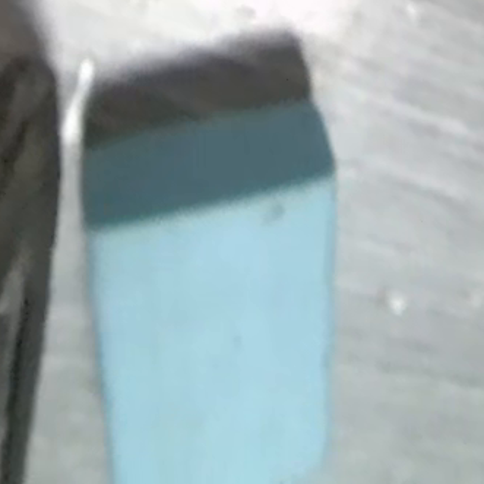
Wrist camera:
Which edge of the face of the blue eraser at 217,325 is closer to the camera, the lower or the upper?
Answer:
The upper edge
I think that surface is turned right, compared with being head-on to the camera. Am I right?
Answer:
Yes
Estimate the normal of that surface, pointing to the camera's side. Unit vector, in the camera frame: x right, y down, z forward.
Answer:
(0.22, 0.76, -0.62)
